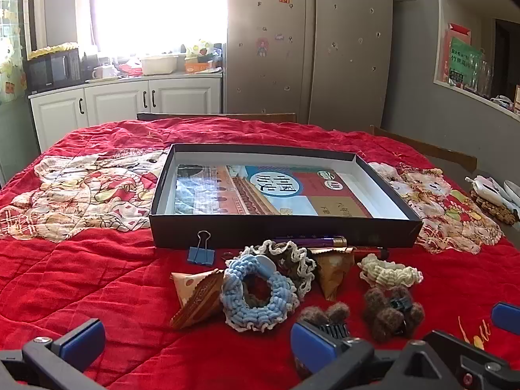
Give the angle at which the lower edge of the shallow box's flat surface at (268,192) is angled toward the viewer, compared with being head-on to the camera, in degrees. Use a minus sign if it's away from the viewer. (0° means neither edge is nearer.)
60

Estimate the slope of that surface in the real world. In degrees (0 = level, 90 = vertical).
2 degrees

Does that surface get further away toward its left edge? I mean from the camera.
nope

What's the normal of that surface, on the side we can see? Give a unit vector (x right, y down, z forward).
(0.10, -0.86, -0.50)

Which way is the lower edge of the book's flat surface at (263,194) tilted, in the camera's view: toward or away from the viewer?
toward

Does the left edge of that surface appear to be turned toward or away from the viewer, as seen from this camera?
toward

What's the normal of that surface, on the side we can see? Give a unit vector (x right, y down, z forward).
(0.11, -0.87, -0.49)

